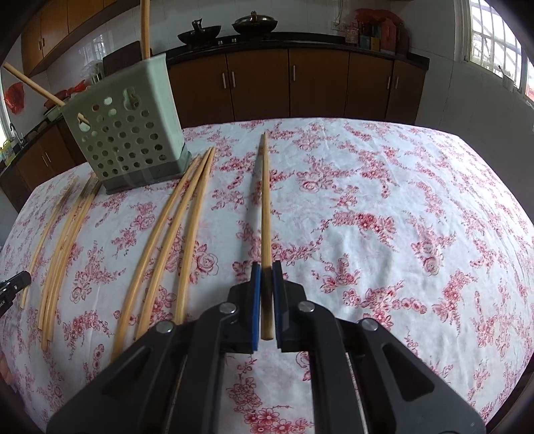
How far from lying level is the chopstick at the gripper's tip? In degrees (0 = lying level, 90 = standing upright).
4 degrees
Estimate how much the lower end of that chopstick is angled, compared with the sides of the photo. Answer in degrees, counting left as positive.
-1
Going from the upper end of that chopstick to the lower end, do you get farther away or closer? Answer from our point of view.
closer
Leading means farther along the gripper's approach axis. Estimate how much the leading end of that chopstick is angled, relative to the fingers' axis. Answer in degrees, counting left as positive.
0
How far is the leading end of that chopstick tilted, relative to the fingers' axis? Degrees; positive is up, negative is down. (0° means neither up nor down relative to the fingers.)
30
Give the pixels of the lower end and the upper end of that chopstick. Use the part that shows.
(x=267, y=340) and (x=265, y=130)
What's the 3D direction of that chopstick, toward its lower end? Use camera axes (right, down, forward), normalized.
(0.01, 0.70, -0.71)
